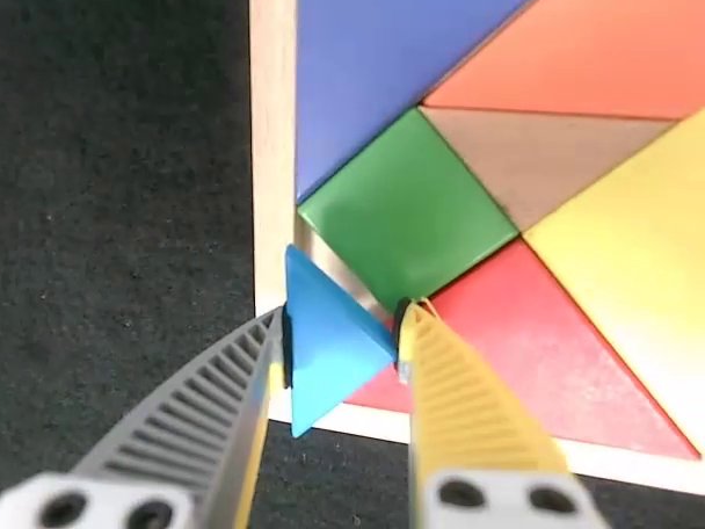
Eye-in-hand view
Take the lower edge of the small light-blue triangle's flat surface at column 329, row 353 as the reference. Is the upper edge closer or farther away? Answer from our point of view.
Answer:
Closer.
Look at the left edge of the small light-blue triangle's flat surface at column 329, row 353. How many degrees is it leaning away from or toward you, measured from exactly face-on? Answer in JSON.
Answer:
{"direction": "away", "degrees": 8}
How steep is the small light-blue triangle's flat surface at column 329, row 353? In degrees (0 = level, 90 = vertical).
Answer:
4 degrees.
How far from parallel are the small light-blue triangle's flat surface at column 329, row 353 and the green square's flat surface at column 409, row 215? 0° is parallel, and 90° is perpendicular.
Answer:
4 degrees.
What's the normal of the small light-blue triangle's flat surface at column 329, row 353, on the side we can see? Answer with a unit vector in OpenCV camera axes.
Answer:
x=-0.09, y=0.34, z=-0.94
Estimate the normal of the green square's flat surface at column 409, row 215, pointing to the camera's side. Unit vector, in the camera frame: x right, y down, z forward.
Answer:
x=-0.16, y=0.35, z=-0.92
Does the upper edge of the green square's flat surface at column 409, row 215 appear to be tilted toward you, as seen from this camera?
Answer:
Yes.
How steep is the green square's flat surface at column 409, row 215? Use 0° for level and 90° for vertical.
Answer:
1 degree.
